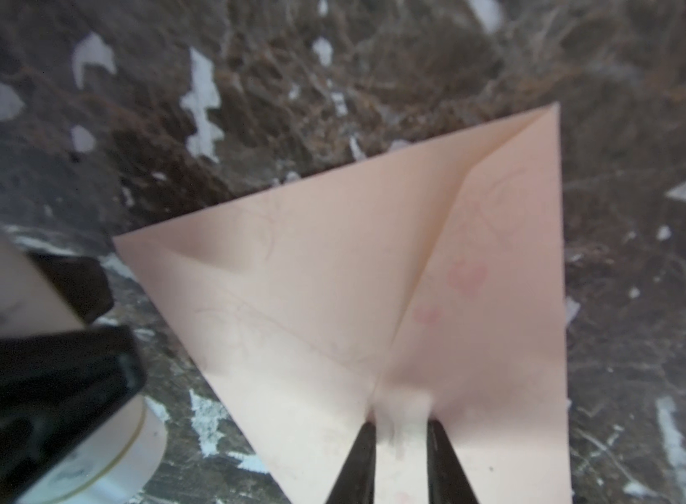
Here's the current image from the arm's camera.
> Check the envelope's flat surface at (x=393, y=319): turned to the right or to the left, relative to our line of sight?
left
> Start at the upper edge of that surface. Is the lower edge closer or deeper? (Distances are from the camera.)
deeper
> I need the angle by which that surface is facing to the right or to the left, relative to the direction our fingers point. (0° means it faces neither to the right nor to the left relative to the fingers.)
left by 7 degrees
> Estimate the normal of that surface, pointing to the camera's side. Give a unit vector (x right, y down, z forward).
x=-0.28, y=0.42, z=-0.86
